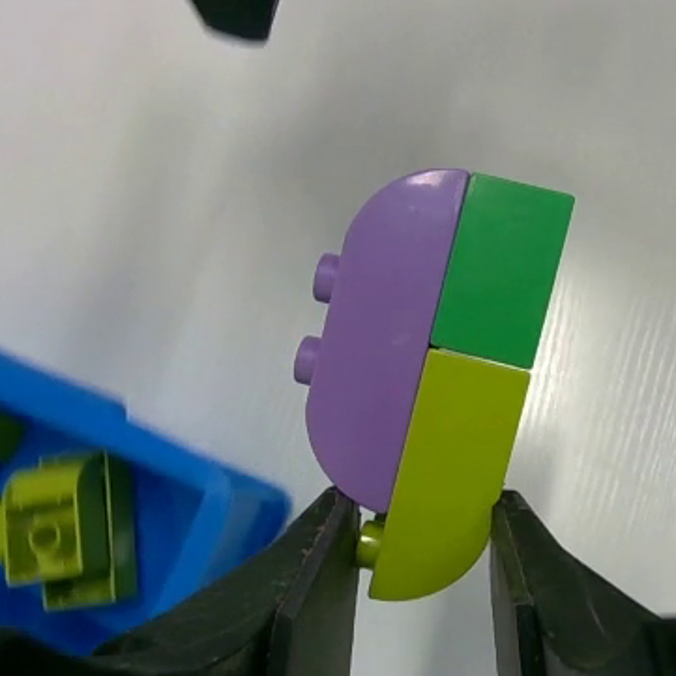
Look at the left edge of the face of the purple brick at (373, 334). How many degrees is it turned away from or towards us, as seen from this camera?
away by 9°
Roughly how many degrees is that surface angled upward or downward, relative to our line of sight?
up by 3°
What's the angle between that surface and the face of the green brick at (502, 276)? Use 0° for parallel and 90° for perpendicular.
5°
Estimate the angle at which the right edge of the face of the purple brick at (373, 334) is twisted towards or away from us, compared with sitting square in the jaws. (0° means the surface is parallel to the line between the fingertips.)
towards by 3°
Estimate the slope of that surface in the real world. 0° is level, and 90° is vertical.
13°
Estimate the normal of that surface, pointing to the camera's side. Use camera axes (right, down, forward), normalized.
(-0.21, -0.04, -0.98)
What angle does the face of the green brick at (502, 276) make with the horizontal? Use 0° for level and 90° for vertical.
15°
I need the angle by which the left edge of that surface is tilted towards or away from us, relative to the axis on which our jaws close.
towards by 1°
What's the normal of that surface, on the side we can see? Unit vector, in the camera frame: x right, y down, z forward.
(-0.13, -0.02, -0.99)
